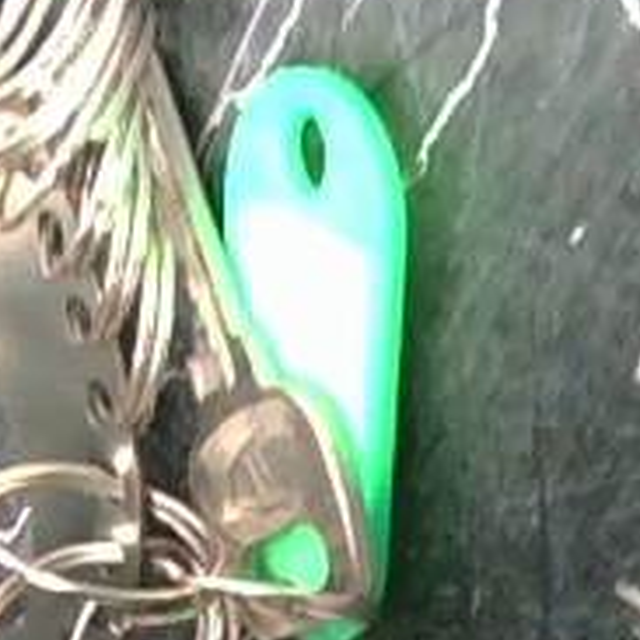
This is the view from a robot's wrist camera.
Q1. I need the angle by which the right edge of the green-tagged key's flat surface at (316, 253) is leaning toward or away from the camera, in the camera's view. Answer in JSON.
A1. {"direction": "toward", "degrees": 46}

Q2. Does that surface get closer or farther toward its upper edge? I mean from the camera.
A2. Closer

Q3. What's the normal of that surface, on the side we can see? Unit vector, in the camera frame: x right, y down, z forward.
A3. (-0.71, 0.21, -0.68)

